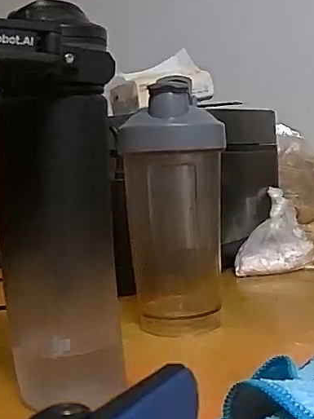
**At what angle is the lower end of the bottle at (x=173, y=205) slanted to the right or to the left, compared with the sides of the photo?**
right by 2°

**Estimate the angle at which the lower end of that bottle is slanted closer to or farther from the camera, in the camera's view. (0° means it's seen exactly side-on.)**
farther by 11°

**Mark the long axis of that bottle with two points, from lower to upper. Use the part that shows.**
(x=181, y=334) and (x=173, y=76)

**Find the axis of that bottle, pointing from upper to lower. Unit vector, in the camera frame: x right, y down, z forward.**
(0.04, 0.98, 0.18)

